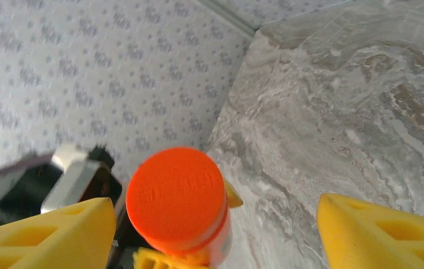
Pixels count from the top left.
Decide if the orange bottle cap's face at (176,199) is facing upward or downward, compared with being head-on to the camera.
Up.
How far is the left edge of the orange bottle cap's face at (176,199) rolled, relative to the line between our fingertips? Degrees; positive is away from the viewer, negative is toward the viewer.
6
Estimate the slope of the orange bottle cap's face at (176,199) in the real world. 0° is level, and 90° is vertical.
48°.
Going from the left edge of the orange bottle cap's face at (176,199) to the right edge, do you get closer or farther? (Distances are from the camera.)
Closer.
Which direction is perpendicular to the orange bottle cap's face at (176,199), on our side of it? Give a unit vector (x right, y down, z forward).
x=-0.13, y=-0.43, z=-0.90
